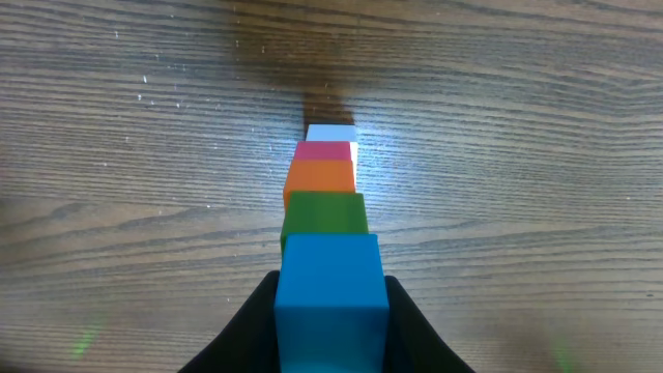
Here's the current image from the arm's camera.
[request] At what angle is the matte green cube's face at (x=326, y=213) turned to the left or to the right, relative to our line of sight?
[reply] 2 deg to the left.
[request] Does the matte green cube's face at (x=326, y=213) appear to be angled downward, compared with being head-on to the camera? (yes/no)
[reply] No.
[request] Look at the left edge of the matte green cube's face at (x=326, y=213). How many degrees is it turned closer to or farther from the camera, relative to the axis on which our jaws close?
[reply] 2 deg farther from the camera.
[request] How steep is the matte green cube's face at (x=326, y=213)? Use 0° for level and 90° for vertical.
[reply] 84 deg.
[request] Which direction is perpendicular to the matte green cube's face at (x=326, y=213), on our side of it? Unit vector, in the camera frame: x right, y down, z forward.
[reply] (-0.01, -0.82, -0.57)
